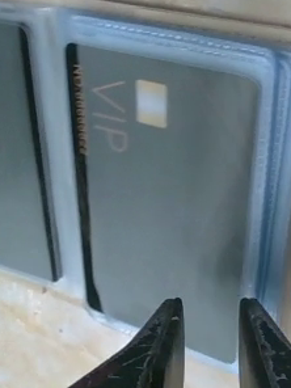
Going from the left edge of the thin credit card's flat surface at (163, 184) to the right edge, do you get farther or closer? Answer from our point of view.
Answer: closer
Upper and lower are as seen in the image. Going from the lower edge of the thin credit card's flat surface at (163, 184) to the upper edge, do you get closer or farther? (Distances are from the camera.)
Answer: closer
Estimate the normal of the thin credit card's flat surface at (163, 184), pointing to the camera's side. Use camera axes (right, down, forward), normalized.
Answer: x=-0.53, y=0.40, z=-0.75
